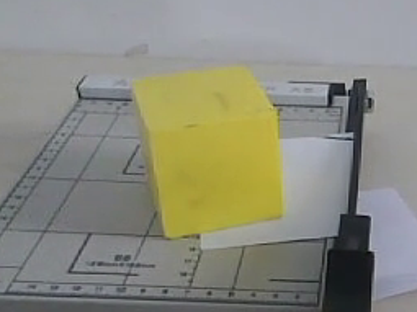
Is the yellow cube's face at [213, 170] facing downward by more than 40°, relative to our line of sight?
nope
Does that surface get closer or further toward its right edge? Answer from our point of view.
further
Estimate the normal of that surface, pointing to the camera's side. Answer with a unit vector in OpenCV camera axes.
[0.23, 0.42, -0.88]
